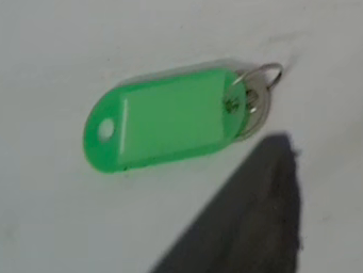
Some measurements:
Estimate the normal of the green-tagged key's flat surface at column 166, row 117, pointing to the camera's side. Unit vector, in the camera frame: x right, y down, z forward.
x=-0.44, y=-0.11, z=-0.89
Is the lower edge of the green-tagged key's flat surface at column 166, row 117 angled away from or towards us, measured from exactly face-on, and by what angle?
Towards us by 8°
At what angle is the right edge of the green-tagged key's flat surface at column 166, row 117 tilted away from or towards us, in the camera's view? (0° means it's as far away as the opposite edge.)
Towards us by 27°
